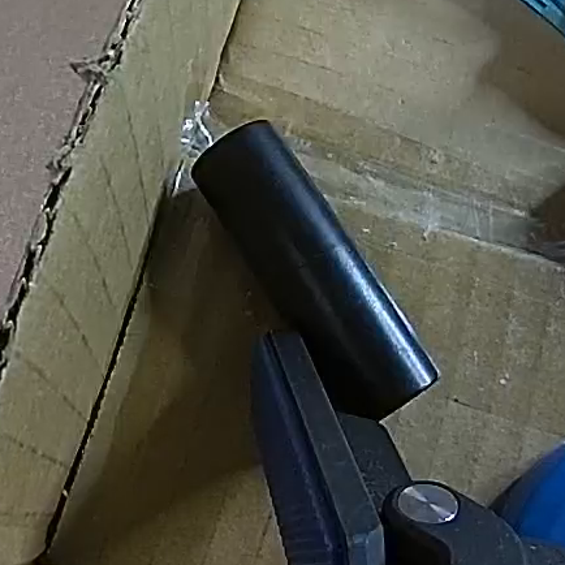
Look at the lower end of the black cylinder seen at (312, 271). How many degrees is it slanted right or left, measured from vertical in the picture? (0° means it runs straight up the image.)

34° right

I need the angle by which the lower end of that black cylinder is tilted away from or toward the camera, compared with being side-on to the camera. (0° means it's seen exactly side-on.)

7° toward

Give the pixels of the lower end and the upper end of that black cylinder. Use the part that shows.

(400, 406) and (221, 137)

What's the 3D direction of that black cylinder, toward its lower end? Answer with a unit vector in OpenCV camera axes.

x=0.55, y=0.83, z=-0.12

